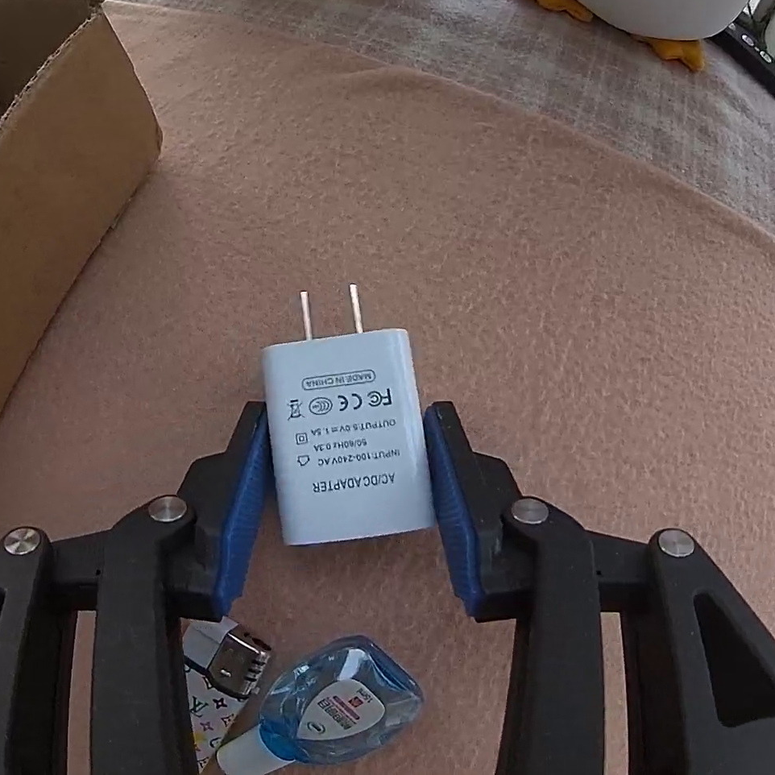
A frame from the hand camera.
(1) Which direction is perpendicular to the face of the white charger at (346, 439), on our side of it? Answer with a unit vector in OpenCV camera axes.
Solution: (0.02, -0.15, -0.99)
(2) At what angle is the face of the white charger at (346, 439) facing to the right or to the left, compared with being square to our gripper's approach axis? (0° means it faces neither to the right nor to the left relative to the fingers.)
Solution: 4 degrees left
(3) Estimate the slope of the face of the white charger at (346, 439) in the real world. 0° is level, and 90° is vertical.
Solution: 4 degrees
